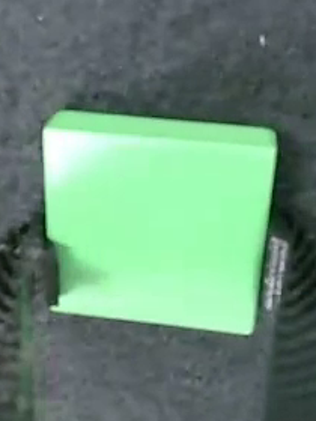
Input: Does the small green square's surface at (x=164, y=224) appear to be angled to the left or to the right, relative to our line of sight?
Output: Left.
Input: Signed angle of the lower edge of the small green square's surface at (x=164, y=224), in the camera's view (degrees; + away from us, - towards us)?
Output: 31
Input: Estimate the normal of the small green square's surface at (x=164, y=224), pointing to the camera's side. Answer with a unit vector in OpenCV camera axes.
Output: [-0.14, 0.49, -0.86]
